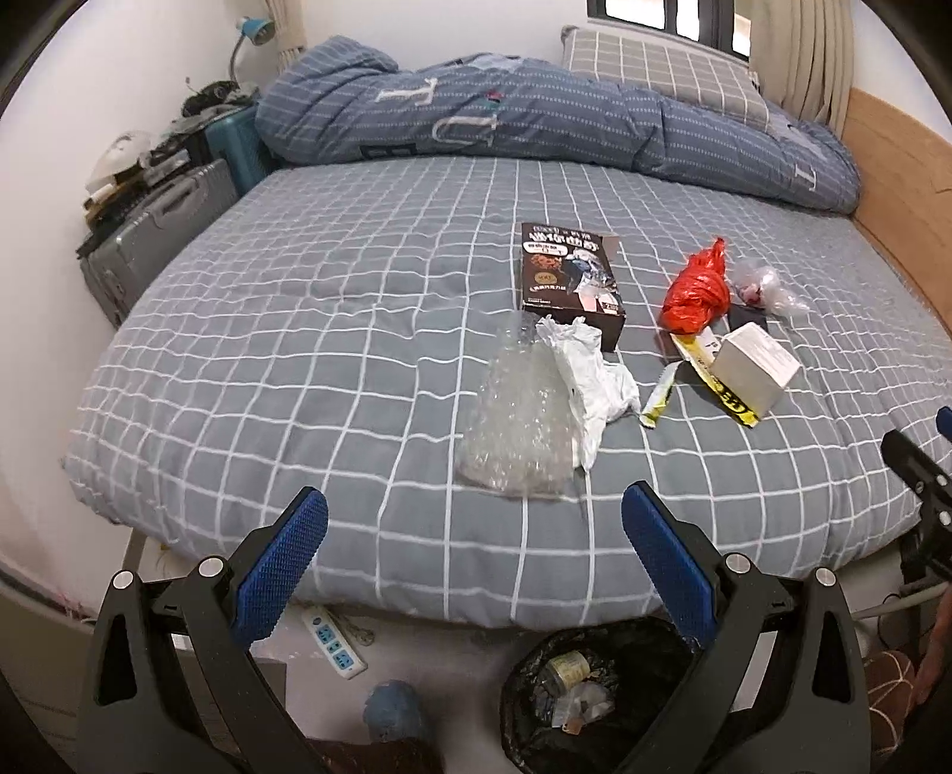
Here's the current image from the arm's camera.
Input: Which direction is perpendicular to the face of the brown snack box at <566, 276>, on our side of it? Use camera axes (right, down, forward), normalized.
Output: (0.03, -0.61, -0.79)
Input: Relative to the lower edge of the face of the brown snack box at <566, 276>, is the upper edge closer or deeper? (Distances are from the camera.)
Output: Deeper.
